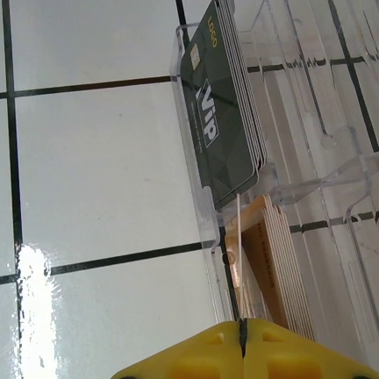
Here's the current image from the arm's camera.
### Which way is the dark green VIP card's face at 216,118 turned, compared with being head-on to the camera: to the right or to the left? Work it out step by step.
Normal (right, down, forward): [-0.92, 0.02, -0.39]
Result: Left.

